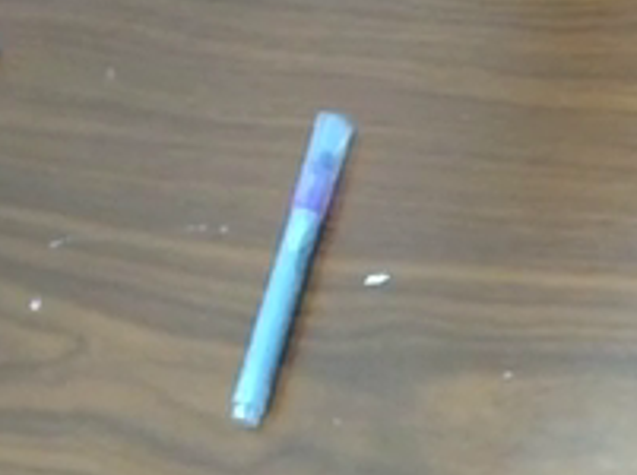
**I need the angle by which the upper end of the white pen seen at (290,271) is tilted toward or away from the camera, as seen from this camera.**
Away by 19 deg.

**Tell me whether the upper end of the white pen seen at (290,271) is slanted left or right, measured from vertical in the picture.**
Right.

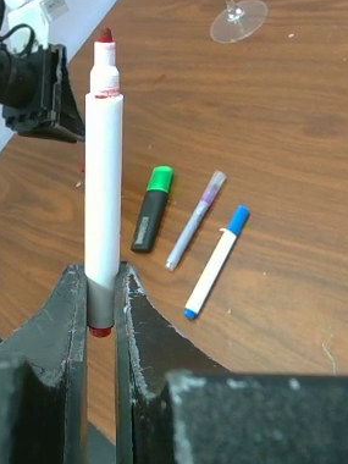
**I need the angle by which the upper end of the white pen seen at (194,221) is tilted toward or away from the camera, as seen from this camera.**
Away by 19 deg.

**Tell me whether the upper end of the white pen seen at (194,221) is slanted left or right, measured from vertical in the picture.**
Right.

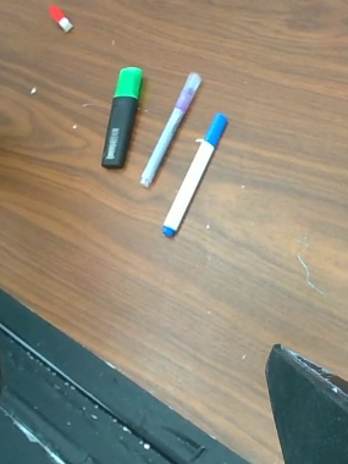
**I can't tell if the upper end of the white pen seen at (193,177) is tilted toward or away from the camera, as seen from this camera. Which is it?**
Away.

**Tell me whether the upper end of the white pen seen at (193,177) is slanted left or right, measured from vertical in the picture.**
Right.

